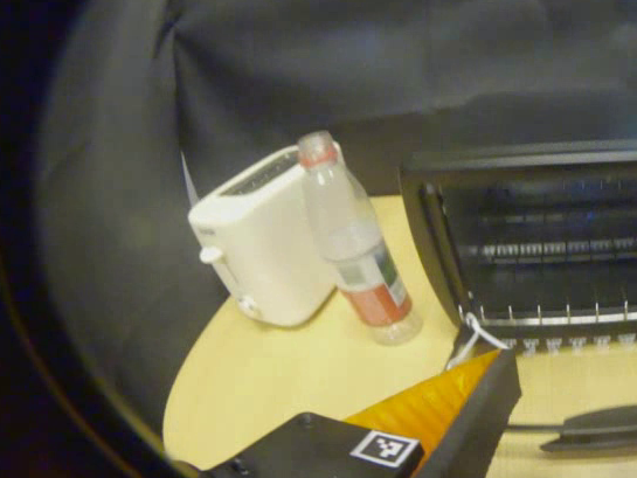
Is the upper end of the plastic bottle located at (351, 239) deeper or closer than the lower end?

closer

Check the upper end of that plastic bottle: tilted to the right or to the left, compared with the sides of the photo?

left

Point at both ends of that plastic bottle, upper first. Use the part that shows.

(315, 132) and (405, 341)

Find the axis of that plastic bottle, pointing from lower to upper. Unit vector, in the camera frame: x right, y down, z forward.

[-0.36, -0.87, -0.32]

